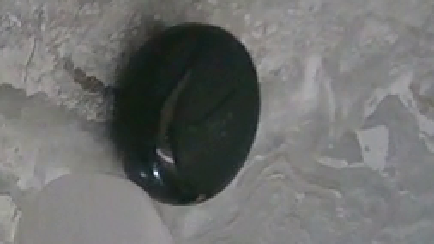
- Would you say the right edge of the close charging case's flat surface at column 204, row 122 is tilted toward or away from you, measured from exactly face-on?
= Away from me
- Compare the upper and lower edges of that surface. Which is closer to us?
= The upper edge
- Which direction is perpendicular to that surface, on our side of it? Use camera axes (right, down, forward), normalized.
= x=0.75, y=0.15, z=-0.64
